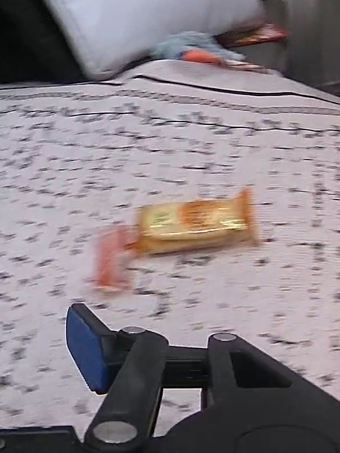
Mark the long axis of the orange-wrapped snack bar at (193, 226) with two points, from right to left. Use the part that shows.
(255, 216) and (131, 235)
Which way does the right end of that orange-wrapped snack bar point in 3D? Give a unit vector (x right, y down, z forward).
x=0.99, y=-0.14, z=-0.03
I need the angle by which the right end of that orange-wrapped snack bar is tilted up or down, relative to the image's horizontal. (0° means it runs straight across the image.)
up by 9 degrees
